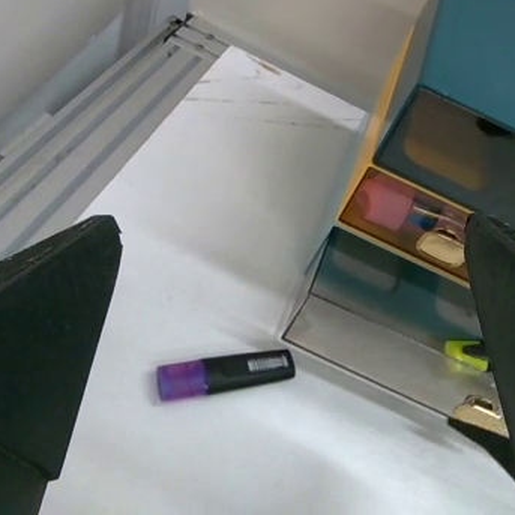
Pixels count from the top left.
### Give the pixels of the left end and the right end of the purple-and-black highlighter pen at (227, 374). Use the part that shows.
(157, 386) and (294, 363)

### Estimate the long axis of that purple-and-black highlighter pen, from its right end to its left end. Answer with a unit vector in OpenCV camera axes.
(-0.92, 0.05, -0.40)

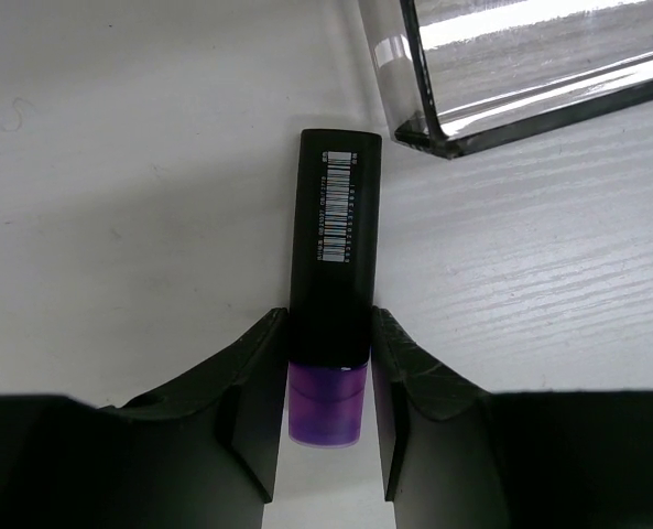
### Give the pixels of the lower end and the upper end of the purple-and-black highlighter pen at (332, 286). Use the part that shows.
(320, 446) and (344, 130)

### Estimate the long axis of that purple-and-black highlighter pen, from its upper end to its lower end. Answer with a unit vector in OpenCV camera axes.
(-0.07, 0.98, 0.20)

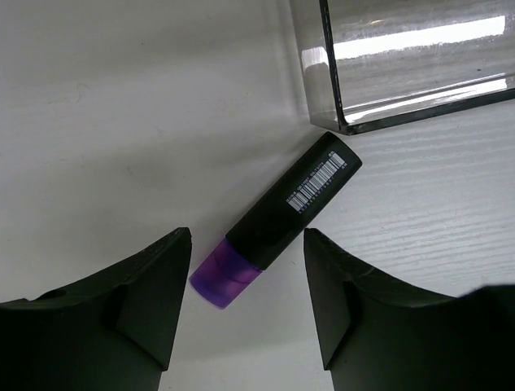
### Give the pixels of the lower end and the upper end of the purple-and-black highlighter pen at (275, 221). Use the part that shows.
(204, 298) and (346, 145)

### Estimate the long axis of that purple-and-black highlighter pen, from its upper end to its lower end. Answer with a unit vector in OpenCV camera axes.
(-0.66, 0.73, 0.15)

